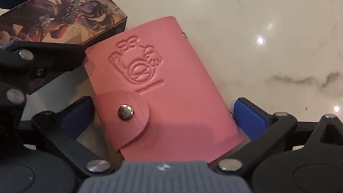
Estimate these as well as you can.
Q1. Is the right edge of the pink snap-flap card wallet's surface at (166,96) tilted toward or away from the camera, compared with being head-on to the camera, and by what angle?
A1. away from the camera by 4°

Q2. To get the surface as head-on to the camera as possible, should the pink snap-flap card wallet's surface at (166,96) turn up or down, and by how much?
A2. turn it down by 15°

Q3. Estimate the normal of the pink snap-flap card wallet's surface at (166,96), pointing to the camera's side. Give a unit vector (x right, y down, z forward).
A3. (0.09, -0.25, -0.96)

